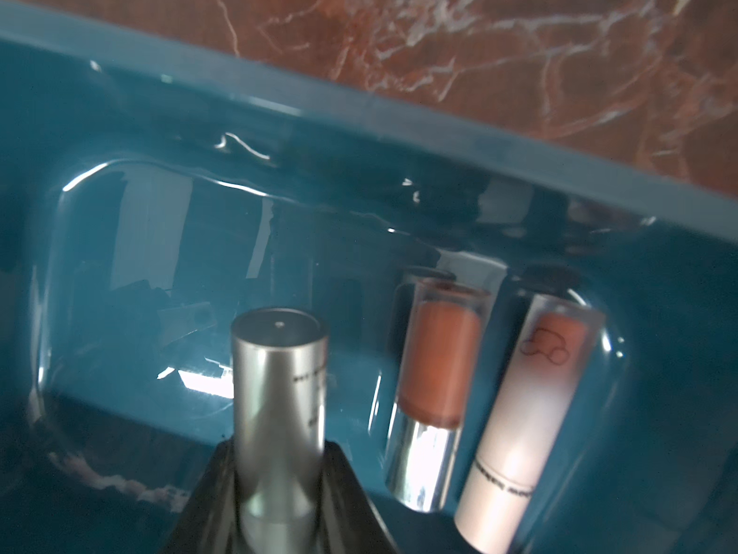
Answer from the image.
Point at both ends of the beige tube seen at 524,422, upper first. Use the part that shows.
570,301 and 476,549
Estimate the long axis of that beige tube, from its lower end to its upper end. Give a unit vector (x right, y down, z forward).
x=0.24, y=-0.96, z=-0.16
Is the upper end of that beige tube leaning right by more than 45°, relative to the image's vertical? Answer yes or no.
no
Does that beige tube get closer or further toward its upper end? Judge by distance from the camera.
closer
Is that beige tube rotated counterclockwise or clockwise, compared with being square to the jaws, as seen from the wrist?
clockwise
